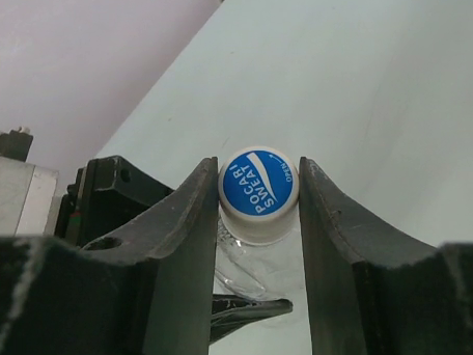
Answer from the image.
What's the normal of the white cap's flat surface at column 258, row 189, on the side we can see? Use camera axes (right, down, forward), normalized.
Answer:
x=-0.05, y=-0.29, z=-0.96
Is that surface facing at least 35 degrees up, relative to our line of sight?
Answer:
no
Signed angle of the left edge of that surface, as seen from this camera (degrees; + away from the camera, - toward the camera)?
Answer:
0
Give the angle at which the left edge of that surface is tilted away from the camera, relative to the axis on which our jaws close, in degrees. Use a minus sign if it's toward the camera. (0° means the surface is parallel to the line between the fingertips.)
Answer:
-1
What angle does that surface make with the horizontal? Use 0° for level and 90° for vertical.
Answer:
29 degrees
